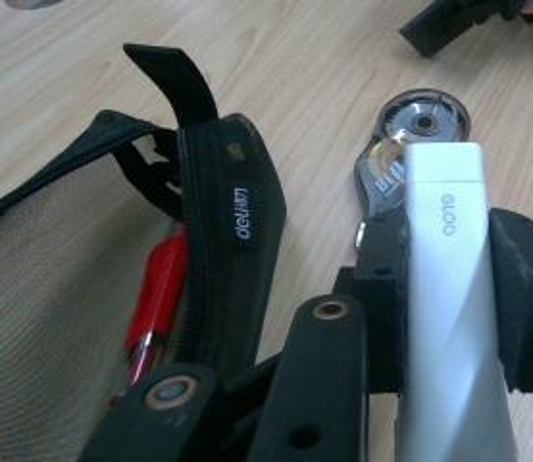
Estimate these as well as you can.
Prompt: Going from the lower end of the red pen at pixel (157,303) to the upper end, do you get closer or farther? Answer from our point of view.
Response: farther

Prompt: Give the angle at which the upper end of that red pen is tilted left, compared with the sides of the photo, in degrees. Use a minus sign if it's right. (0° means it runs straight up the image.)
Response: -16

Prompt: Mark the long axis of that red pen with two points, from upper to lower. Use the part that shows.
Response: (179,225) and (133,388)

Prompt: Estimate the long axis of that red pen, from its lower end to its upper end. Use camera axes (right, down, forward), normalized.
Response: [0.14, -0.88, 0.46]

